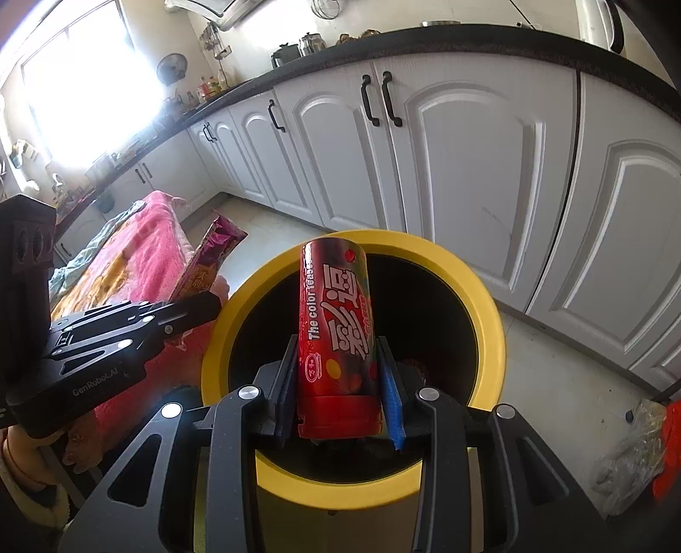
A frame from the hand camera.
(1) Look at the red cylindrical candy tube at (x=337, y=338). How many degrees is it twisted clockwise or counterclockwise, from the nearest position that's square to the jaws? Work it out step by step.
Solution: Ends: upper (x=333, y=236); lower (x=341, y=439)
Axis, lower to upper (right, down, forward): (-0.04, -0.86, 0.50)
Fingers: (-0.01, -0.25, 0.97)
Result: 3° counterclockwise.
